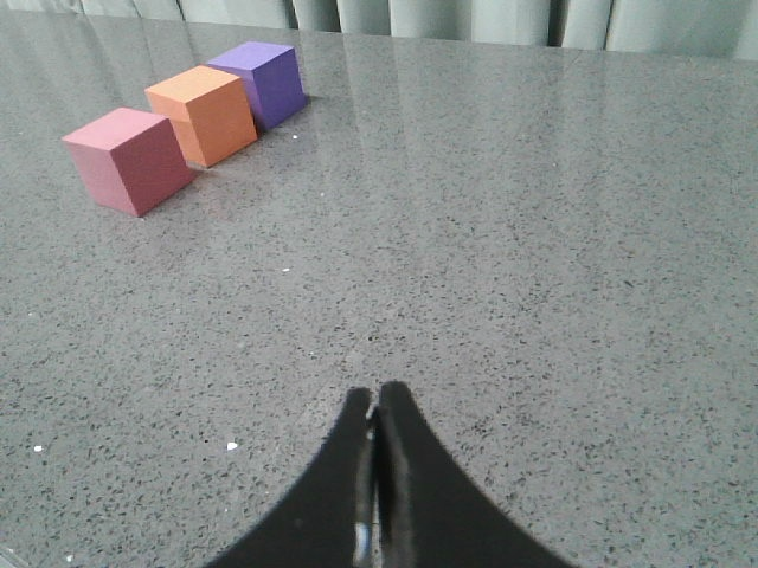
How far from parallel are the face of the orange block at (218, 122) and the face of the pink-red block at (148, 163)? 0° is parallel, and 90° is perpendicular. 9°
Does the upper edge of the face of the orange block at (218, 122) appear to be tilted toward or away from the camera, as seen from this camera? toward
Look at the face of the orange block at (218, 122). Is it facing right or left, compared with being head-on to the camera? right
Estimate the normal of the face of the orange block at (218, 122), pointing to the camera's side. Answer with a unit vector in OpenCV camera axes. (0.75, 0.37, -0.55)
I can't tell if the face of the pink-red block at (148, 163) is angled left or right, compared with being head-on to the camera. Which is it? right
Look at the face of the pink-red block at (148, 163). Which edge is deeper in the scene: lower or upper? lower
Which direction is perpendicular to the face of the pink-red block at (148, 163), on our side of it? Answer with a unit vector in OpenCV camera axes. (0.84, 0.25, -0.48)
